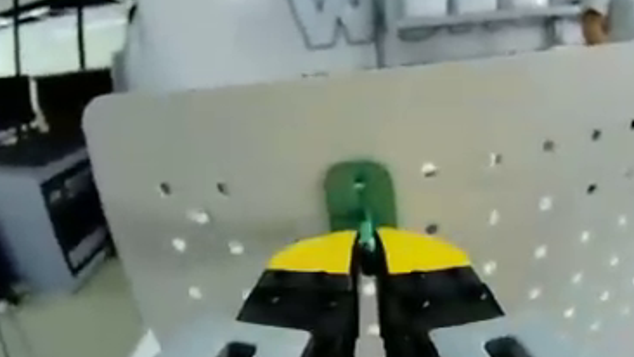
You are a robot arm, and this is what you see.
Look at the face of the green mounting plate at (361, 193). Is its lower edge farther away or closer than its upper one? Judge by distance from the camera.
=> Farther away.
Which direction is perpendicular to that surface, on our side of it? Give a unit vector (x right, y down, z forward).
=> x=-0.13, y=0.28, z=-0.95
